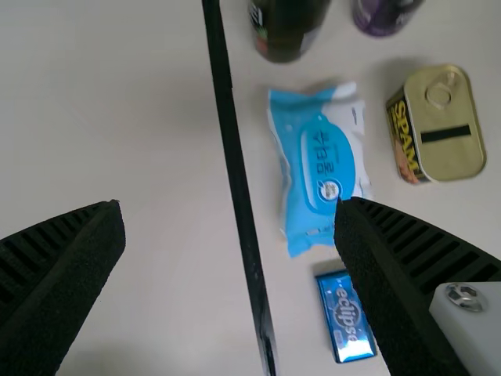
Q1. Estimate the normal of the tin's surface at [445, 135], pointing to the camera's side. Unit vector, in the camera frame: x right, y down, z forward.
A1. x=0.01, y=-0.08, z=-1.00

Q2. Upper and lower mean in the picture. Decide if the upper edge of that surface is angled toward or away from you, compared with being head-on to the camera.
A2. away

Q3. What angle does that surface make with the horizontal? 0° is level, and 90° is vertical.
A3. 3 degrees

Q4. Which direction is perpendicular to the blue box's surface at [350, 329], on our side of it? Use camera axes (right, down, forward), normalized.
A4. x=-0.08, y=-0.10, z=-0.99

